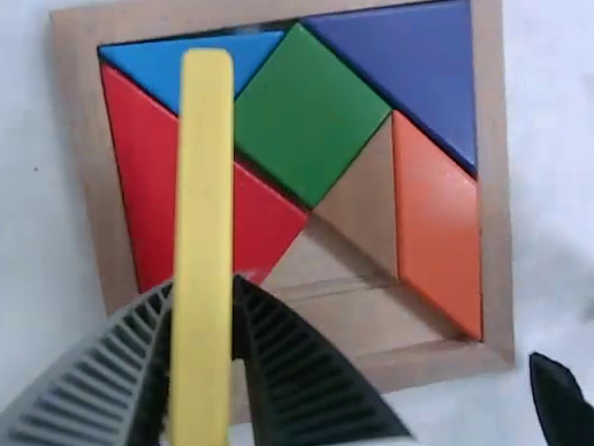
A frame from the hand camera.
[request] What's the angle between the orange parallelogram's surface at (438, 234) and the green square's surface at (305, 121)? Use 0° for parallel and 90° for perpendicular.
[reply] 1°
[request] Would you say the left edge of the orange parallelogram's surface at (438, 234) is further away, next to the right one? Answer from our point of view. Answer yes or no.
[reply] no
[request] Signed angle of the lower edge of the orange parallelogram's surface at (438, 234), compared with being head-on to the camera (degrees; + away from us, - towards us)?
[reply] 20
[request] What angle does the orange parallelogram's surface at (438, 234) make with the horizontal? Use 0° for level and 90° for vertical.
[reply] 1°
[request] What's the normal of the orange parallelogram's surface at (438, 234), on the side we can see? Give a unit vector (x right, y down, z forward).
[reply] x=0.24, y=0.28, z=-0.93
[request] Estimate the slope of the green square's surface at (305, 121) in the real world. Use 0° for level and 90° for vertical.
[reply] 1°
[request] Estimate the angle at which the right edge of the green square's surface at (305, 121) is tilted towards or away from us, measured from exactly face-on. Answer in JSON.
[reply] {"direction": "away", "degrees": 14}
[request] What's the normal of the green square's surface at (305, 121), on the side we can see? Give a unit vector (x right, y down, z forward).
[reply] x=0.23, y=0.28, z=-0.93
